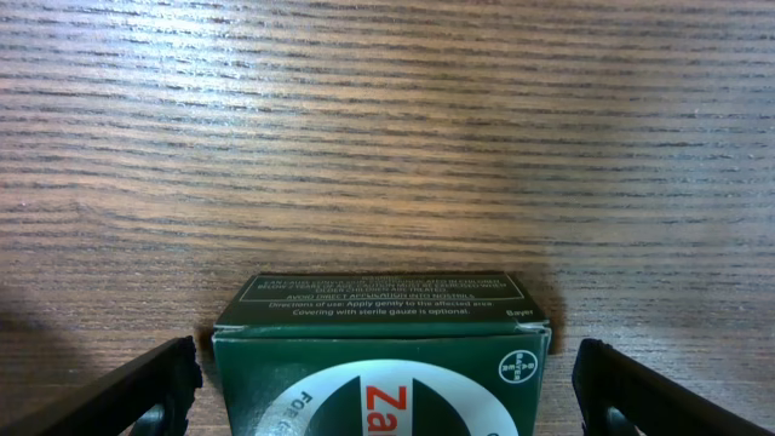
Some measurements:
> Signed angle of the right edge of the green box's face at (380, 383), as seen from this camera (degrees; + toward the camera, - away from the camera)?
2
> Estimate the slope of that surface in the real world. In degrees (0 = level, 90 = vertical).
1 degree
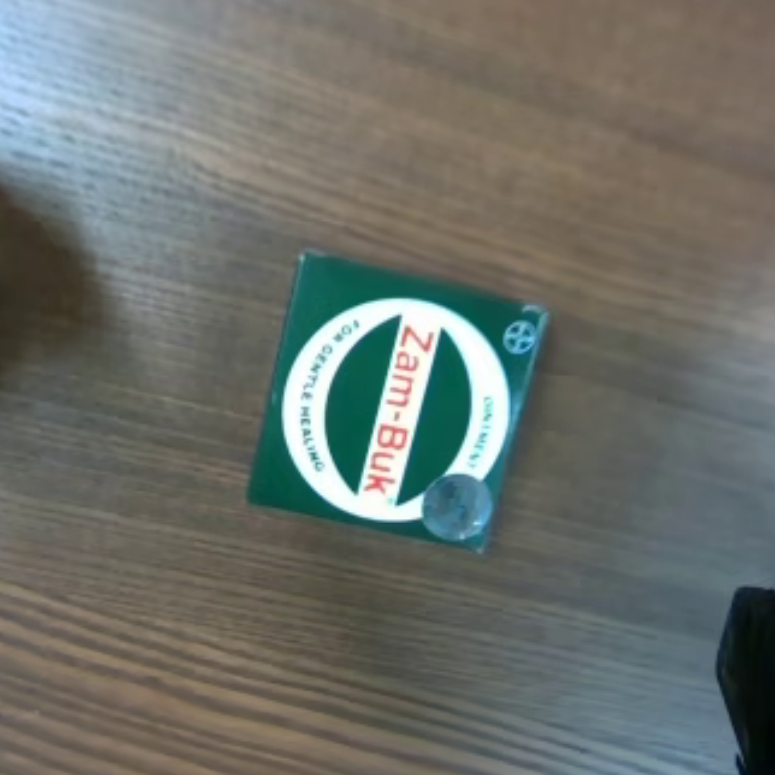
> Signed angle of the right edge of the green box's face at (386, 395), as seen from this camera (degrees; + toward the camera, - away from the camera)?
-5
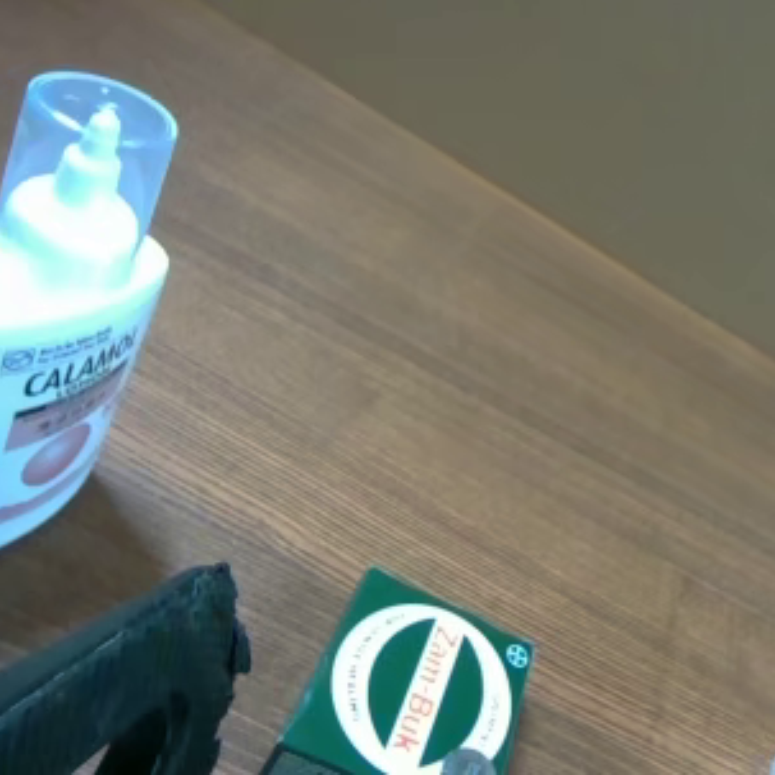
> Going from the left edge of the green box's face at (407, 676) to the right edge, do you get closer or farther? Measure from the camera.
Farther
